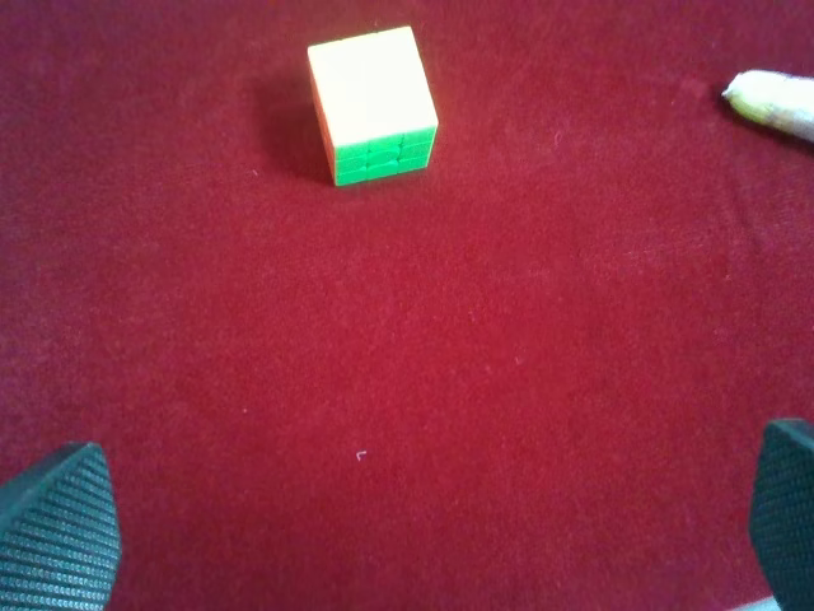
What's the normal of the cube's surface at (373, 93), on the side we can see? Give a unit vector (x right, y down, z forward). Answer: [0.09, -0.21, -0.97]
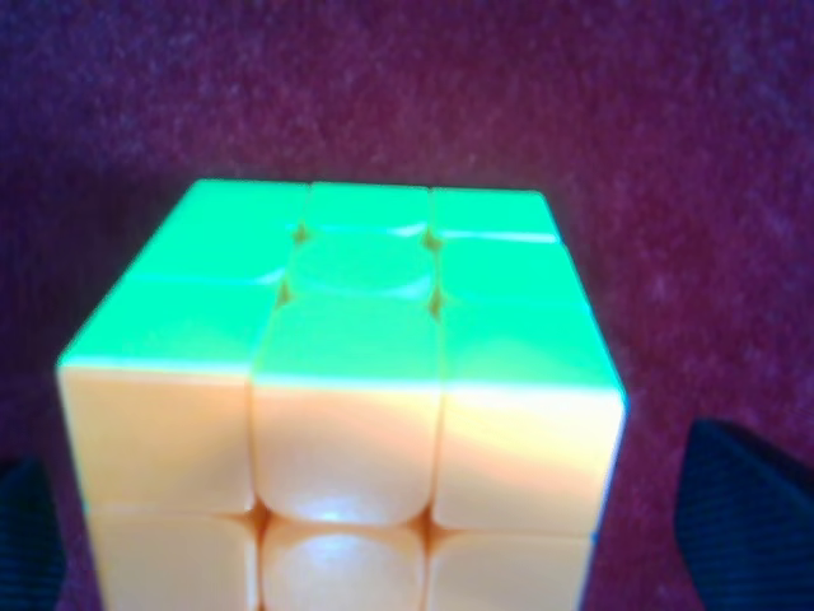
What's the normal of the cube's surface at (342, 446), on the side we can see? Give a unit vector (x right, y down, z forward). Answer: [-0.01, 0.48, -0.88]
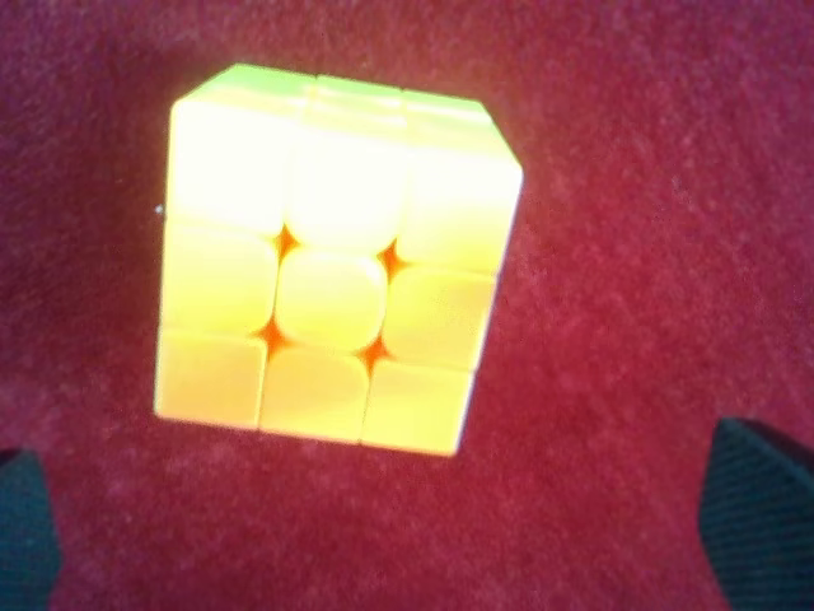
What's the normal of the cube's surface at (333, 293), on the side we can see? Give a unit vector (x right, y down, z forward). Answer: [0.03, 0.38, -0.92]
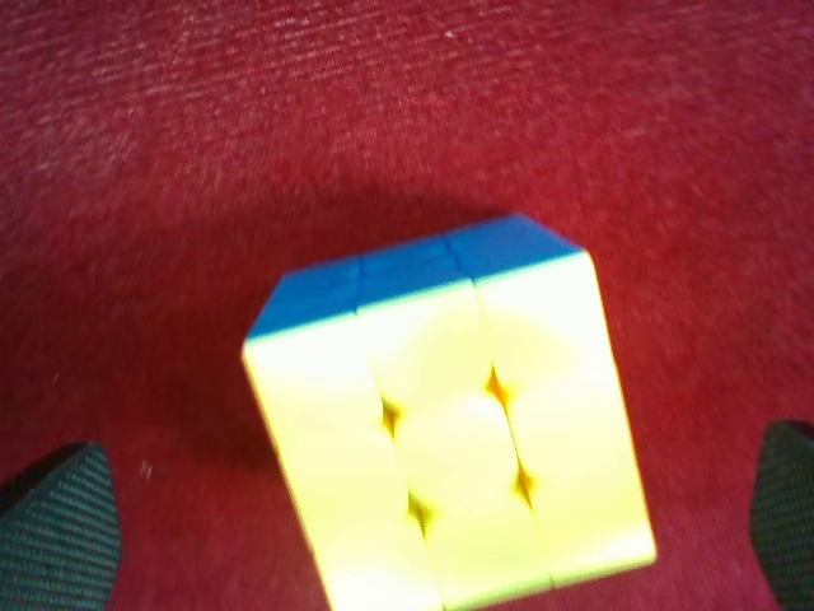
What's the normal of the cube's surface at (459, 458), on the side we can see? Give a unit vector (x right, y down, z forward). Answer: [0.07, 0.25, -0.97]
